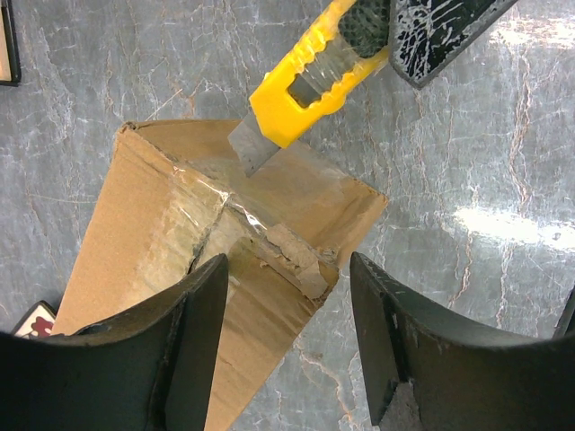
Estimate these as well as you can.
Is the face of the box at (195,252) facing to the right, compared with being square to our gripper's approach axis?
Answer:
no
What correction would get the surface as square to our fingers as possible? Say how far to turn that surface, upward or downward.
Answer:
turn it 36° downward
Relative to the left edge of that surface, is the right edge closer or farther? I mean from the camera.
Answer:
closer
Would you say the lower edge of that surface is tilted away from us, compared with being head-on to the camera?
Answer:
yes
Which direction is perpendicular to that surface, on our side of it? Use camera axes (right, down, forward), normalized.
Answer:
x=-0.35, y=0.24, z=-0.91
